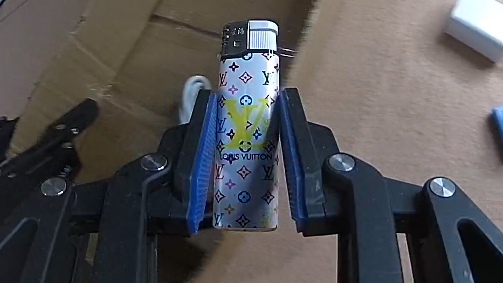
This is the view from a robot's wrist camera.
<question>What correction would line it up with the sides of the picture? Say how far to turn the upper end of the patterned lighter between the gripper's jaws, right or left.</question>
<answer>Turn it left by 2°</answer>
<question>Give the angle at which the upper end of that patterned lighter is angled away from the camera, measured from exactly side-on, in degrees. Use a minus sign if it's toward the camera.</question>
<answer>4</answer>
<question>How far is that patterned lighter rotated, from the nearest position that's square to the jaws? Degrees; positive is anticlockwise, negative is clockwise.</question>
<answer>-2</answer>
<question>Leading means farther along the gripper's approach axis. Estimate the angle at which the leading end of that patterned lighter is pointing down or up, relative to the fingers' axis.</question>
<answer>Up by 52°</answer>
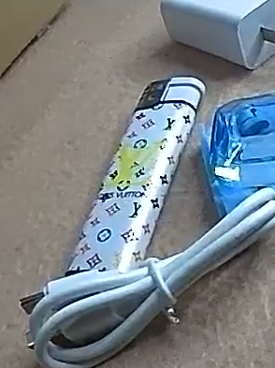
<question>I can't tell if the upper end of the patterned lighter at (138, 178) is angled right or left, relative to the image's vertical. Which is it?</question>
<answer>Right</answer>
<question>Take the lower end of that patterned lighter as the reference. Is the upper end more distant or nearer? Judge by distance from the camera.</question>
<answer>More distant</answer>
